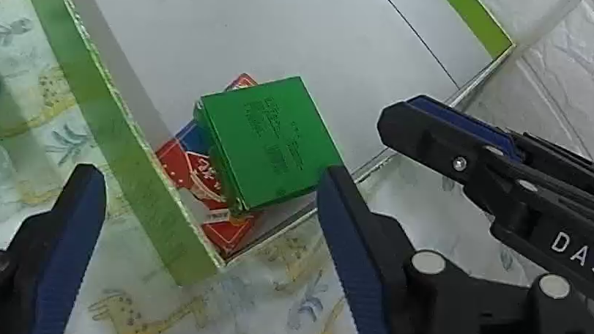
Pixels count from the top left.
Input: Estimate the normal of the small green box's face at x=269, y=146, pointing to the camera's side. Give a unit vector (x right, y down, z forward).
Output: (0.41, -0.36, -0.84)
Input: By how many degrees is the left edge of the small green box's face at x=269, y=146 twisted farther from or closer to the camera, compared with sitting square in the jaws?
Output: 15° closer to the camera.
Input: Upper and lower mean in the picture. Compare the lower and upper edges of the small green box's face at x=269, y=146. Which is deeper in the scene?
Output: The upper edge.
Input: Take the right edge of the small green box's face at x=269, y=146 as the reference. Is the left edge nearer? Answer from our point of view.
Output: Yes.
